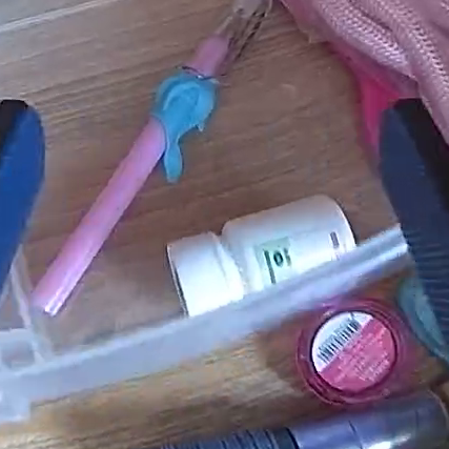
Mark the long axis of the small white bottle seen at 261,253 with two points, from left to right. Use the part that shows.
175,285 and 346,217
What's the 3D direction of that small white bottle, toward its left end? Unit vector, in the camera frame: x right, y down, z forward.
x=-0.93, y=0.36, z=-0.12
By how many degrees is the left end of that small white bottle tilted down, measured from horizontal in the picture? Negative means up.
22
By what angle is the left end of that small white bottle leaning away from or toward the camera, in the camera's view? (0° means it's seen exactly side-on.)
toward by 9°
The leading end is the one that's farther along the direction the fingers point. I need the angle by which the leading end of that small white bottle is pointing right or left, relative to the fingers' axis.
right by 72°
